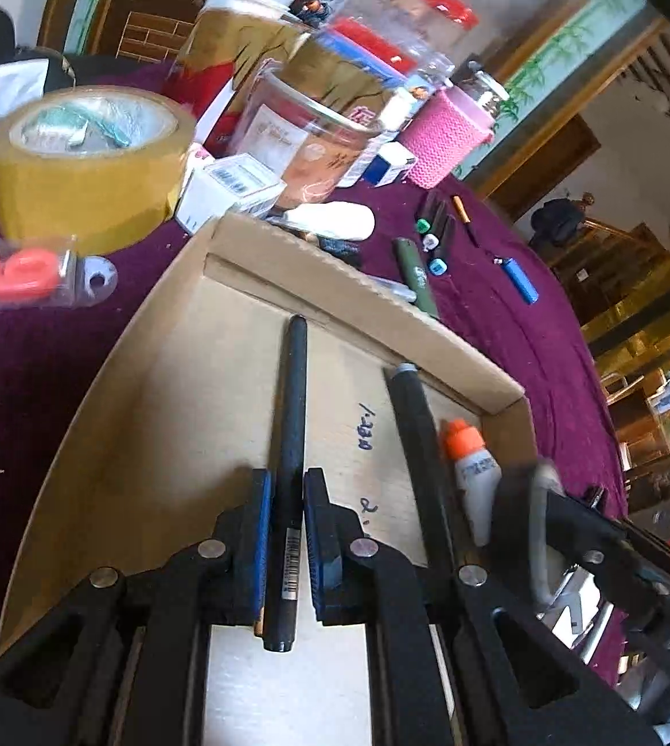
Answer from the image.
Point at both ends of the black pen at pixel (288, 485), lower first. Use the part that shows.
(278, 652) and (297, 315)

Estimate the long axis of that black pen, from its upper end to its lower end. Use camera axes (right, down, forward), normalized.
[0.03, 0.80, -0.60]

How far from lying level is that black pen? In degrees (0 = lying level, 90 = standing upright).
5 degrees

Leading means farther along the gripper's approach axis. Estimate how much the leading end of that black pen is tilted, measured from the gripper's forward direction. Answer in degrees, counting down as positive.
-40

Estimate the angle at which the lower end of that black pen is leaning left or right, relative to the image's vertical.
3 degrees left

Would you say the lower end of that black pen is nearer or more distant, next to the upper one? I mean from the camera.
Nearer

